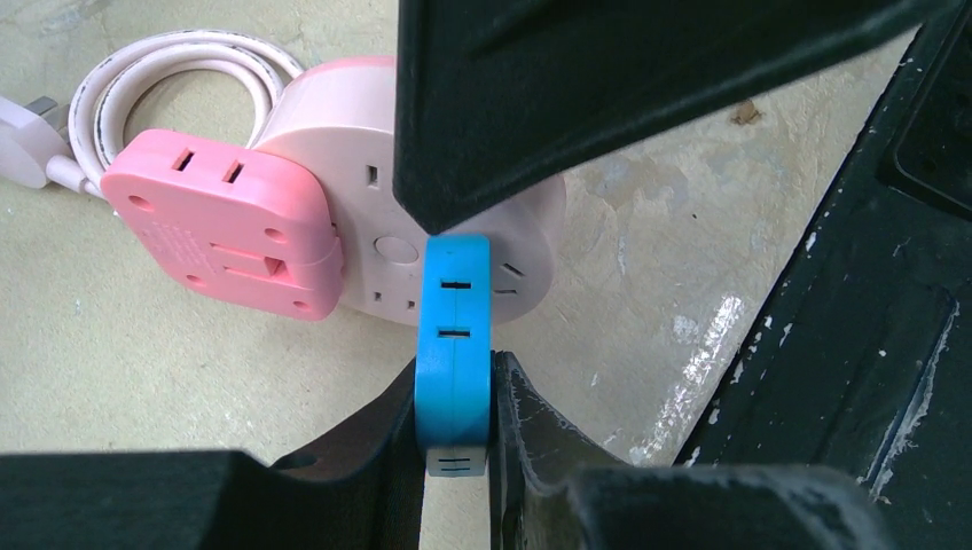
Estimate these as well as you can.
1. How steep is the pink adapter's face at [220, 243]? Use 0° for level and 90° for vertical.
68 degrees
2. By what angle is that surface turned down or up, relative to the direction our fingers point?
Down by 4 degrees
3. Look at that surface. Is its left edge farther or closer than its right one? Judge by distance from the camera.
Farther
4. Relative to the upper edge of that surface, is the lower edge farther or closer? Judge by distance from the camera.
Farther
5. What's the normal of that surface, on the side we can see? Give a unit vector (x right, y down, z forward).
(-0.17, 0.77, -0.62)
